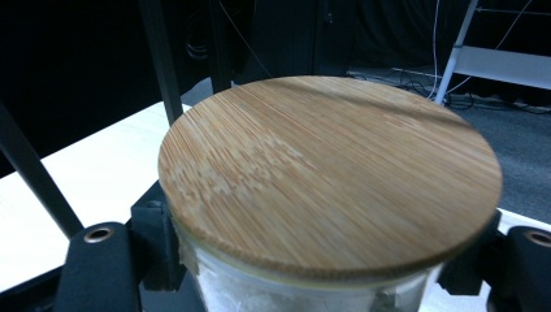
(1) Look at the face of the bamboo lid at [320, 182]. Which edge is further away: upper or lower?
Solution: Upper.
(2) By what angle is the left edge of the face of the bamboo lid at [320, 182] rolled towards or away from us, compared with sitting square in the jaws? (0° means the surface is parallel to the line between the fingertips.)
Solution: Away by 1 deg.
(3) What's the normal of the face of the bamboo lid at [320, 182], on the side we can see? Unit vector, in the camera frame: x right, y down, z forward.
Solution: [-0.01, -0.77, -0.63]
